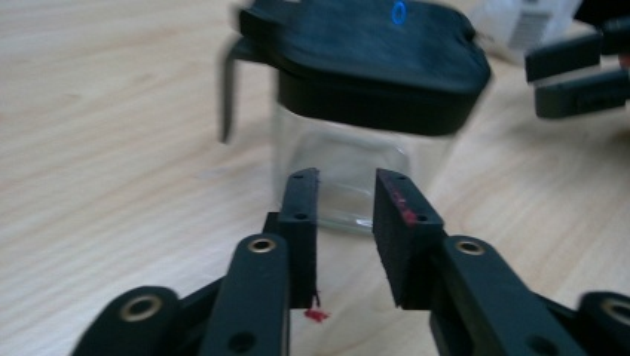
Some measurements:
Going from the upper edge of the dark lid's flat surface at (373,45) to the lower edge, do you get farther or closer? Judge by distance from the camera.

Closer

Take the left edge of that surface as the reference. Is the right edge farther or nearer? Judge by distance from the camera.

Farther

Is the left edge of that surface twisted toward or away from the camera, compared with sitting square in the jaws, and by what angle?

Toward by 4°

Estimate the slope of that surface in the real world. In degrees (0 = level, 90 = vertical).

2°

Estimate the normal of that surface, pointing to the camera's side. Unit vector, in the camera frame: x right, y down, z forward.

(0.07, -0.63, -0.77)

